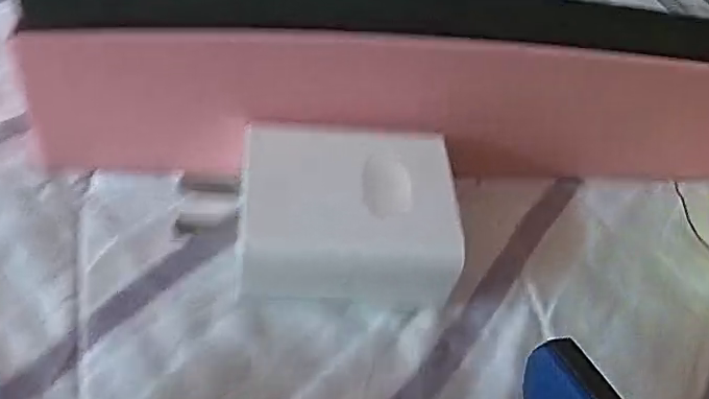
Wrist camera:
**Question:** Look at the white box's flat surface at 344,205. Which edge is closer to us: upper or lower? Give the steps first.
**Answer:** Normal (right, down, forward): [0.16, -0.58, -0.80]
Result: lower

